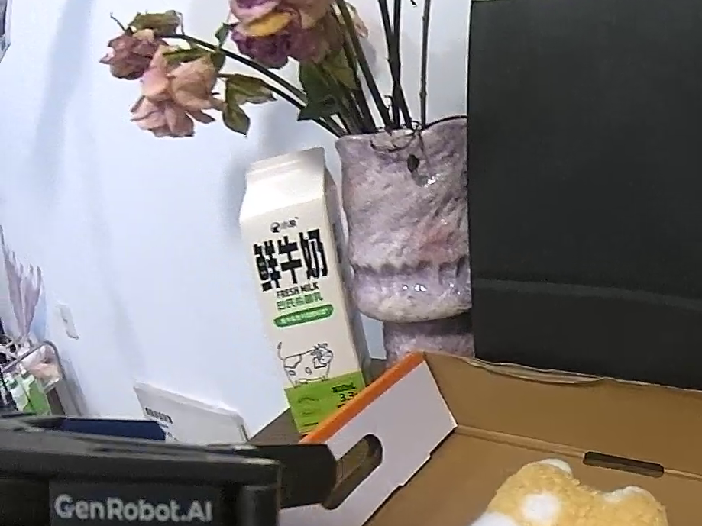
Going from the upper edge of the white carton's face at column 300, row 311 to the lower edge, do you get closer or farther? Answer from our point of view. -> farther
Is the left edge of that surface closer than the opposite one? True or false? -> false
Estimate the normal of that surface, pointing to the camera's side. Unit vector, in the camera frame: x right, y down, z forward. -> x=-0.11, y=0.24, z=-0.96
